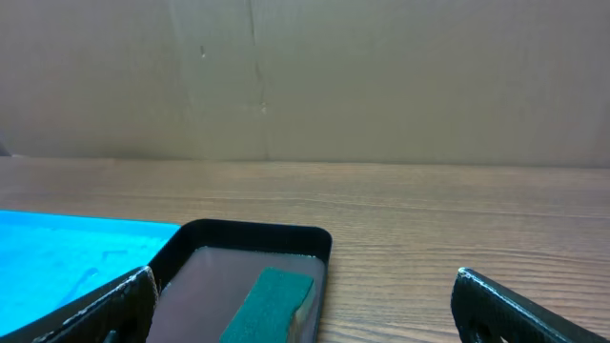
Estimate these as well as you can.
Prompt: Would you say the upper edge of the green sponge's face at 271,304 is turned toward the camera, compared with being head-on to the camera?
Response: no

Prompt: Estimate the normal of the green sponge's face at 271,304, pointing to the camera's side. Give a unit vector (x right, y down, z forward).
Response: [-0.03, -0.91, -0.42]

